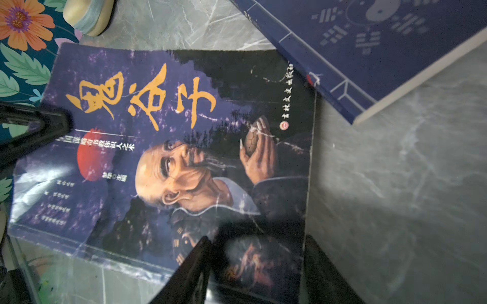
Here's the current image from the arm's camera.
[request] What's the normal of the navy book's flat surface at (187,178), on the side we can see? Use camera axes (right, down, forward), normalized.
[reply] x=-0.27, y=-0.19, z=-0.94
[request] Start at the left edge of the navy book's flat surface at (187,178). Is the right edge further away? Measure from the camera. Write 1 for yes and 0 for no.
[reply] 0
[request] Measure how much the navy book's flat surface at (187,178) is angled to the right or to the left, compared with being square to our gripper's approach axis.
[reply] 17° left
